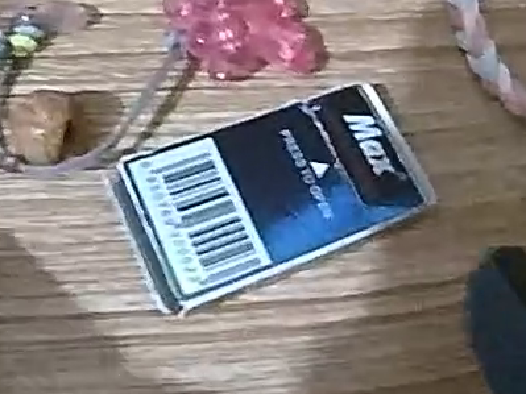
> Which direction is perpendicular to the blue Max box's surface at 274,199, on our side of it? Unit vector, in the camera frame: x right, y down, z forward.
x=0.17, y=-0.41, z=-0.90
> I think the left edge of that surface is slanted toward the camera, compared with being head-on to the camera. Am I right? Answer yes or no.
yes
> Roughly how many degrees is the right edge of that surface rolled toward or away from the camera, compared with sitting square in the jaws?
5 degrees away
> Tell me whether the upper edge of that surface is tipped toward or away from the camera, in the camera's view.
away
